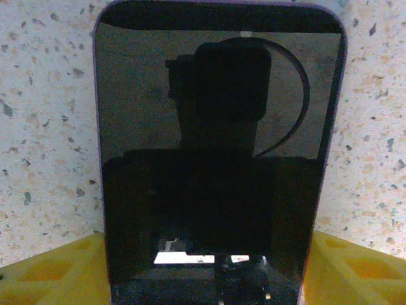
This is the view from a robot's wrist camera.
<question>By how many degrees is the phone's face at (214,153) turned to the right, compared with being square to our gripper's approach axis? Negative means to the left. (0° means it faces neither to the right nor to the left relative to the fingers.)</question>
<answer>1</answer>
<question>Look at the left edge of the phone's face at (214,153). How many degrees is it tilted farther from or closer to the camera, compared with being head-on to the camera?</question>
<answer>3° closer to the camera</answer>
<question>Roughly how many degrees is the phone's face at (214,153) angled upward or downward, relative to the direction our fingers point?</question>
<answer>14° upward</answer>
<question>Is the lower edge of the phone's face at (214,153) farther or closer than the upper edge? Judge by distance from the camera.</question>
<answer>Farther</answer>
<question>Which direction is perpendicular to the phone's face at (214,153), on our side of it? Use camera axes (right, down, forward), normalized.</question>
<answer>[0.00, 0.20, -0.98]</answer>
